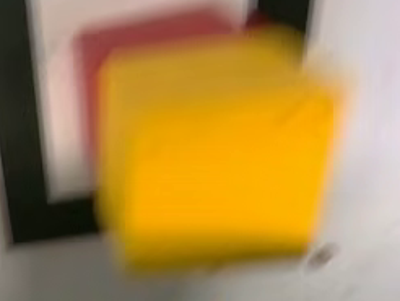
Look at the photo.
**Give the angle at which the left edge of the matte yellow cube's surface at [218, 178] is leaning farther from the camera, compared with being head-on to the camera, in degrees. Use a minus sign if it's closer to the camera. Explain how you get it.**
Normal (right, down, forward): [0.27, 0.38, -0.89]
Result: -19

